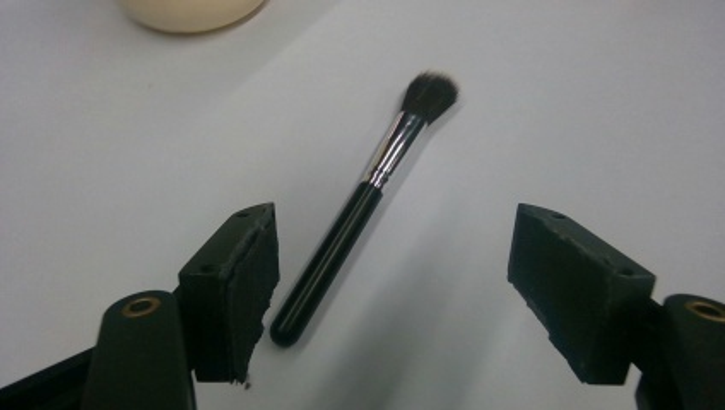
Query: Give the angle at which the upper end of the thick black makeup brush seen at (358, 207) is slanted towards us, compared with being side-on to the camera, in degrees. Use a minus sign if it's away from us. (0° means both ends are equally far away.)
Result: -26
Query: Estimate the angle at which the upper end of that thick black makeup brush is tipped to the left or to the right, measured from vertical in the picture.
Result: 31° to the right
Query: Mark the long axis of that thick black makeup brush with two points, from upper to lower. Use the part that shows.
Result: (440, 73) and (276, 343)
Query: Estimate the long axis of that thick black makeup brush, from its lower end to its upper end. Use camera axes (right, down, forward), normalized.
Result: (0.48, -0.79, 0.38)
